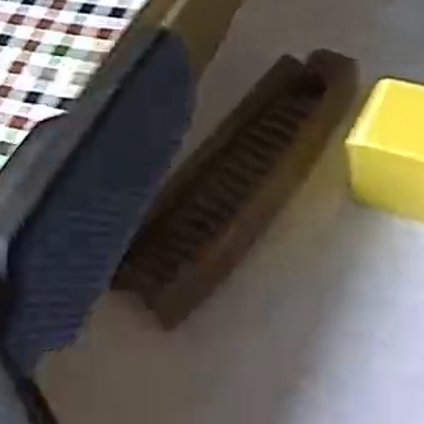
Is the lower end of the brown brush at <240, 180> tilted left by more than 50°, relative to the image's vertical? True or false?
false
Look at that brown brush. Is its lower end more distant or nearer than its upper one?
nearer
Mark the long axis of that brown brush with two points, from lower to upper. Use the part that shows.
<141, 309> and <339, 50>
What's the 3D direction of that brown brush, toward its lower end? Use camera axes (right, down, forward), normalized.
(-0.57, 0.75, -0.34)
